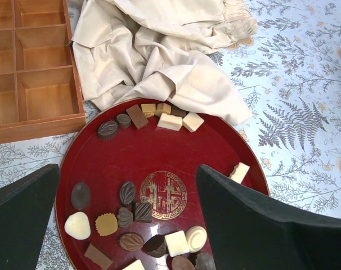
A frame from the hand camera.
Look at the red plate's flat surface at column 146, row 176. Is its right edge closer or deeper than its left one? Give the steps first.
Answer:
Normal (right, down, forward): [0.26, -0.38, -0.89]
Result: deeper
